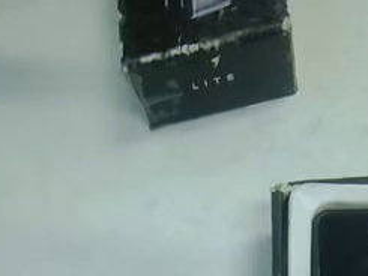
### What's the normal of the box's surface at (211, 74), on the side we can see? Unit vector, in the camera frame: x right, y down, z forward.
(0.05, 0.71, -0.70)

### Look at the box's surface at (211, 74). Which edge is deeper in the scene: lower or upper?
The lower edge

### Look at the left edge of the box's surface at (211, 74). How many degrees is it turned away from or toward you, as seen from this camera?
Toward me by 6 degrees

